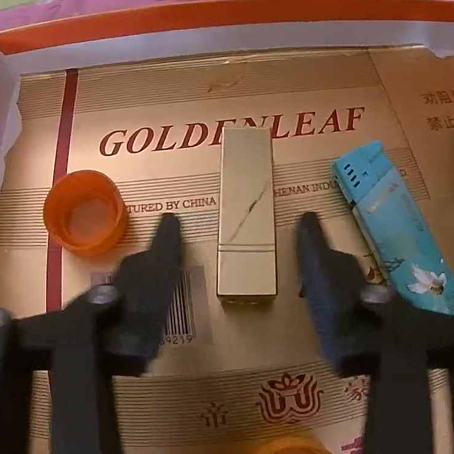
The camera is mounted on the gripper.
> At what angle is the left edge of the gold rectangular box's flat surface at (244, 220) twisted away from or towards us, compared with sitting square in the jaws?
0°.
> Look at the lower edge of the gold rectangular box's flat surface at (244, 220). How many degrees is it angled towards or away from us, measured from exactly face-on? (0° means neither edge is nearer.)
21° towards.
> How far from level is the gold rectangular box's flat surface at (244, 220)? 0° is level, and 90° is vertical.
2°.
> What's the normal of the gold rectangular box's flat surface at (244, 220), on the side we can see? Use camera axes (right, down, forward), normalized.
(-0.02, -0.35, -0.94)
